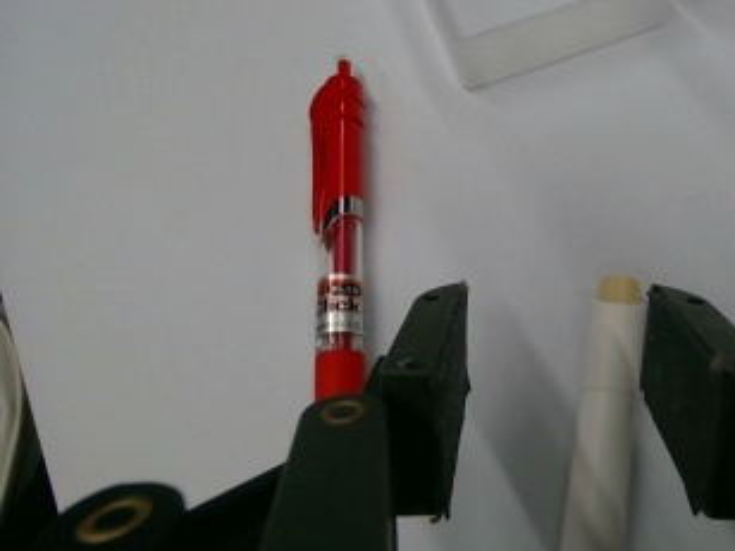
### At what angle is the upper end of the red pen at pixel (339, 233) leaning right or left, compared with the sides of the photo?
1° left

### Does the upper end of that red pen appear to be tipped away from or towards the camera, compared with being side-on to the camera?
away from the camera

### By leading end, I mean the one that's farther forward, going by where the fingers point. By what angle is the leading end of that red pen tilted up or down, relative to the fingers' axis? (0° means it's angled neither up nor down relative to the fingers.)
50° up

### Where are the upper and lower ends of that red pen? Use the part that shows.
(336, 59) and (343, 397)

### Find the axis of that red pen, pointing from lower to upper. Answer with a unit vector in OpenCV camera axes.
(-0.04, -0.91, 0.42)

